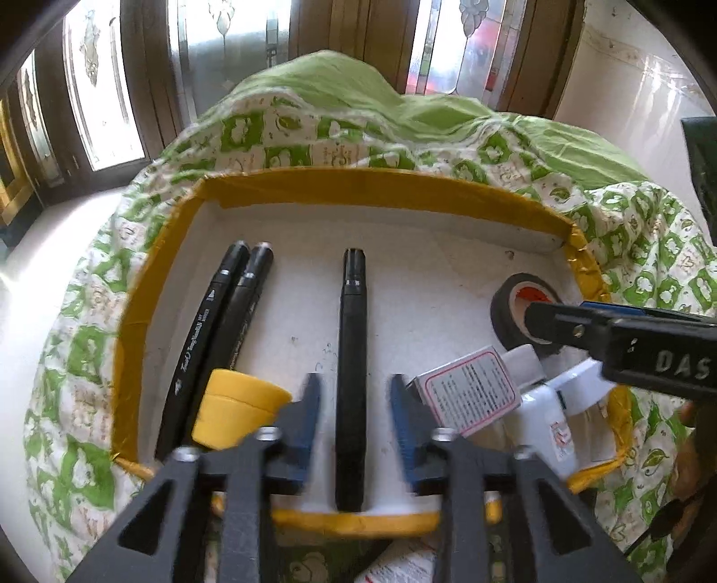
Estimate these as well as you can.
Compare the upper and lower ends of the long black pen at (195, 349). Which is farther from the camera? The upper end.
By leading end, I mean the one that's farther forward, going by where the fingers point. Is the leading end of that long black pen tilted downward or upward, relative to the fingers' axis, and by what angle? 44° upward.
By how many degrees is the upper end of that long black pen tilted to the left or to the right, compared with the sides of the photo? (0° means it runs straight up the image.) 20° to the right.
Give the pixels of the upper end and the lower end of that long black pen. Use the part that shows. (242, 241) and (164, 461)
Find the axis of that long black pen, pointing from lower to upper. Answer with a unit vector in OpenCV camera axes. [0.13, -0.82, 0.56]
